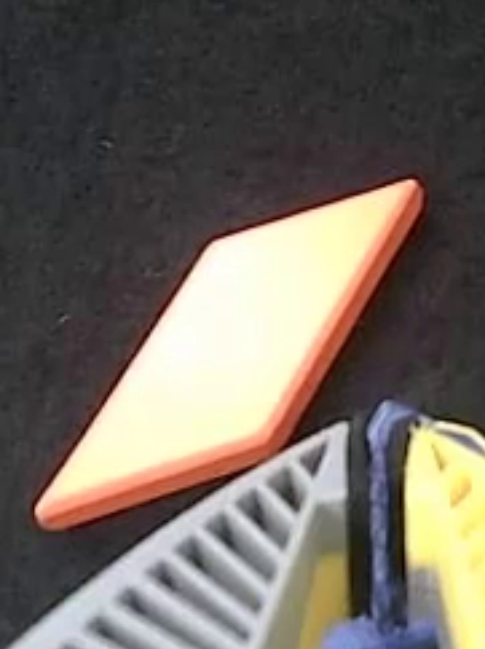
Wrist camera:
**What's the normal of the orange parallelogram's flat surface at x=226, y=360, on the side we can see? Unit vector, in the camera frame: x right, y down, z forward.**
(-0.29, -0.42, -0.86)

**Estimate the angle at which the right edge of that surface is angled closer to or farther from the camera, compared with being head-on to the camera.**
Closer by 19 degrees.

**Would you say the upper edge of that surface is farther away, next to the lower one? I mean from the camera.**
Yes.

